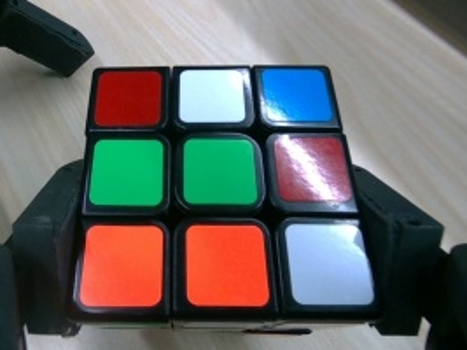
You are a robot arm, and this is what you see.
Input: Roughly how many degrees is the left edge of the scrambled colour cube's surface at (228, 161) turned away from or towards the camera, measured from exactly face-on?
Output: Towards the camera by 8 degrees
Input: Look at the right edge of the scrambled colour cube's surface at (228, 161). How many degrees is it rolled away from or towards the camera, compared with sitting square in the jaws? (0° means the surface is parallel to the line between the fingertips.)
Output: Towards the camera by 1 degree
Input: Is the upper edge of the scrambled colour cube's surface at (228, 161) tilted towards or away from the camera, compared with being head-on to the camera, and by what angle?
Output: Away from the camera by 24 degrees
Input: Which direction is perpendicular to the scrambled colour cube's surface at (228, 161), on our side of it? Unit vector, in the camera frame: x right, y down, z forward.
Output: (0.13, -0.37, -0.92)
